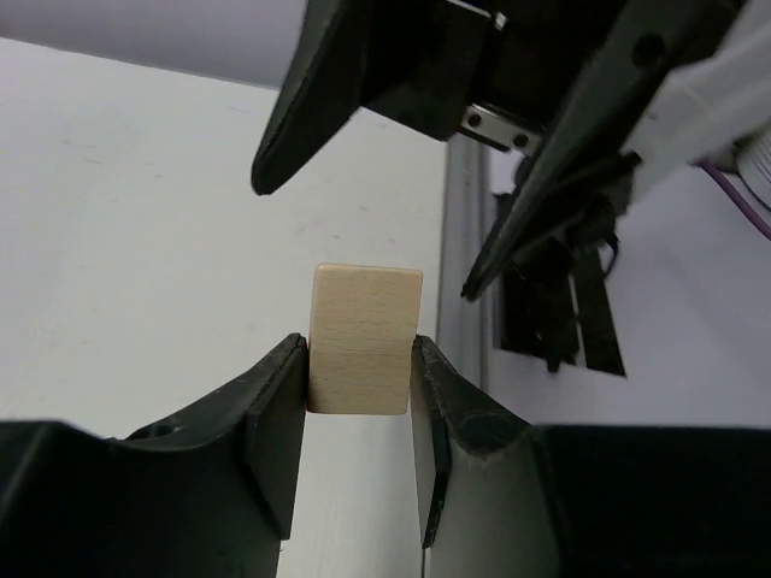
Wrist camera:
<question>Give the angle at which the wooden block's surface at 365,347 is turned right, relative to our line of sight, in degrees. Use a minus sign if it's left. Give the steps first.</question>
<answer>Normal (right, down, forward): [0.12, 0.20, -0.97]
Result: 5</answer>
